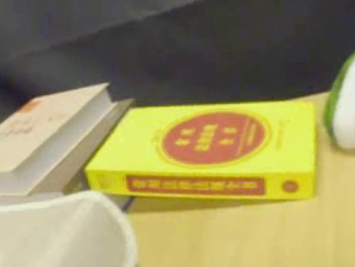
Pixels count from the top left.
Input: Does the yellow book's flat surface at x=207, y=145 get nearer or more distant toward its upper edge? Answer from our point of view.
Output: more distant
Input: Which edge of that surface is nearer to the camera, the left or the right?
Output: the right edge
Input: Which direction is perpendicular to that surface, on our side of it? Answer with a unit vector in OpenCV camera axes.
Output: [-0.16, -0.83, -0.54]
